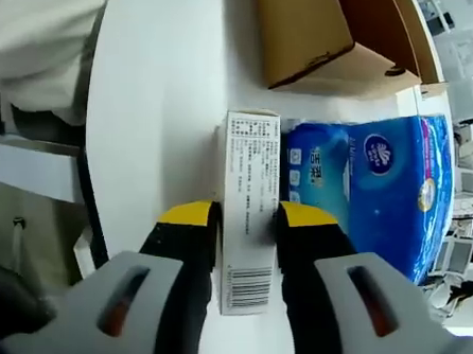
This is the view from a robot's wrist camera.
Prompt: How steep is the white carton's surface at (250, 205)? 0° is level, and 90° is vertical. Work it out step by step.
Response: Normal (right, down, forward): [0.21, 0.05, -0.98]
Up: [0.44, 0.08, -0.90]
Result: 14°.

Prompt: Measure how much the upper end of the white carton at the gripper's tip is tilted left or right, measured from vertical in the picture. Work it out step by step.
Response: Ends: upper (253, 112); lower (244, 315)
Result: Right by 2°.

